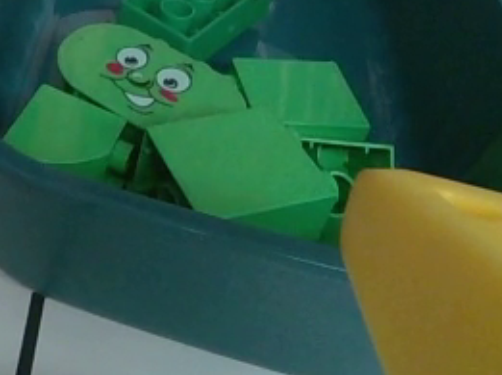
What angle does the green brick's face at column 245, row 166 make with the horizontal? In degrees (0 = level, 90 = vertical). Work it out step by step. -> Normal (right, down, forward): x=0.22, y=-0.63, z=-0.74
Up: x=0.25, y=-0.64, z=-0.73
Result: 2 degrees.
